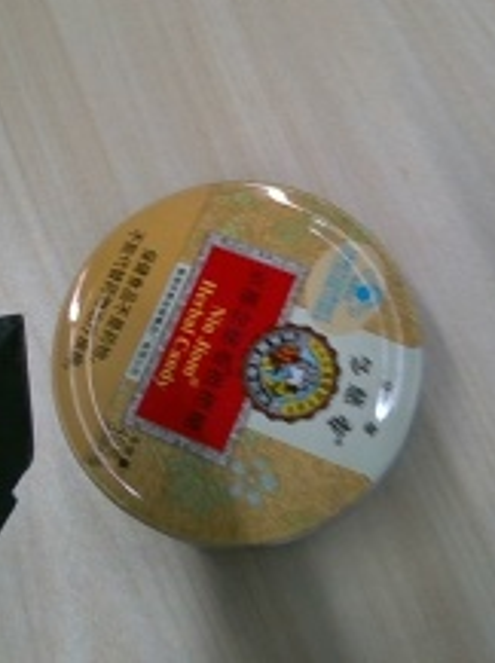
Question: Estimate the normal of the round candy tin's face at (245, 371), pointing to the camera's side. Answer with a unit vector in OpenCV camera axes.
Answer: [-0.07, -0.26, -0.96]

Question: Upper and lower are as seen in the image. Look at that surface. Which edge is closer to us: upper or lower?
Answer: Lower

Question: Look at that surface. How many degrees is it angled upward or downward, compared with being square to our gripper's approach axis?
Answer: 35 degrees up

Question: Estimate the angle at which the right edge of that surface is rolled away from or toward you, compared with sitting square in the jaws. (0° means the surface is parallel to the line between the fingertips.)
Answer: 4 degrees toward

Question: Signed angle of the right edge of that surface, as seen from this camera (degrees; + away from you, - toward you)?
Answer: -4

